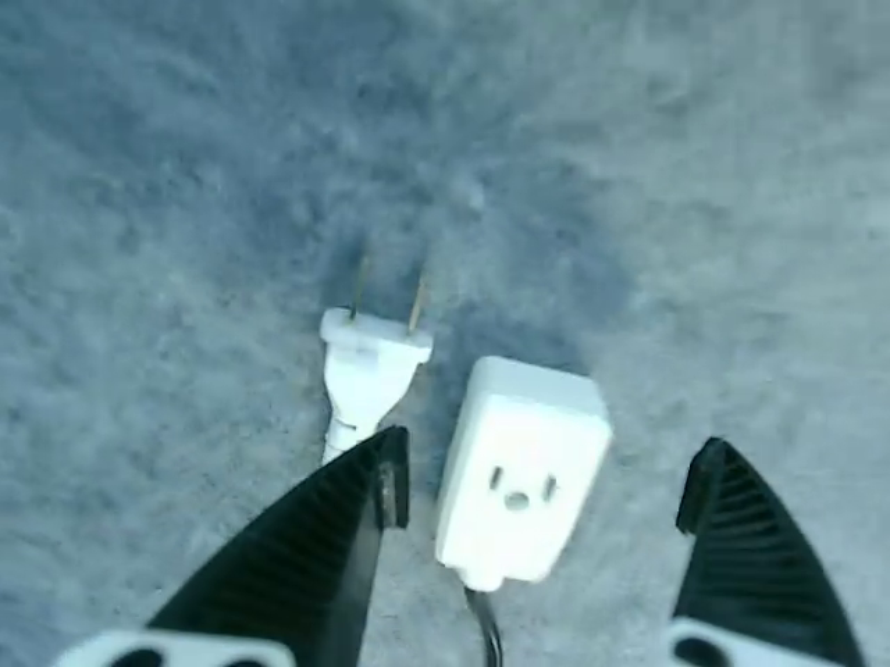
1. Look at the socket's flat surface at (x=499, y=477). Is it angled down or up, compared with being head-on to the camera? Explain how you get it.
Normal (right, down, forward): [-0.06, 0.42, -0.91]
Result: Down
